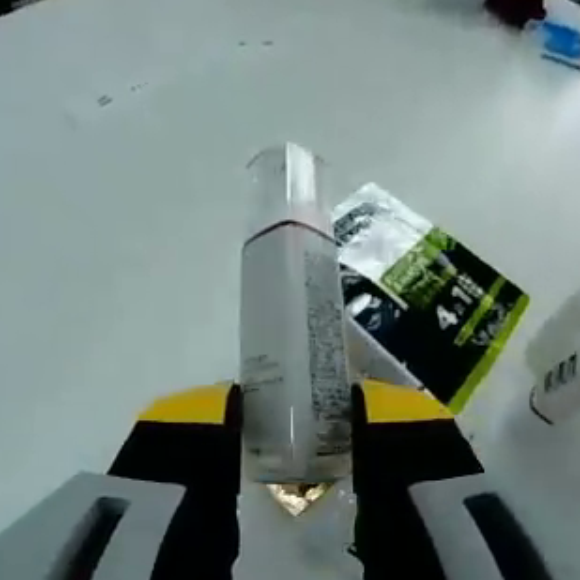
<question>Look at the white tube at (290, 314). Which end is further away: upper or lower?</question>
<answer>Upper</answer>
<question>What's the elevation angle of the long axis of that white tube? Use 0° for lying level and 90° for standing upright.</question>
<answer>6°</answer>
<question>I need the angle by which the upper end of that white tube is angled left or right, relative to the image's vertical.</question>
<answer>Left by 1°</answer>
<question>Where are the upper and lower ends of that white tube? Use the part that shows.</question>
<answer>(285, 143) and (293, 483)</answer>
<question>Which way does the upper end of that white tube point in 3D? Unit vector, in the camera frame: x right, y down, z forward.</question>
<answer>[-0.02, -0.91, 0.42]</answer>
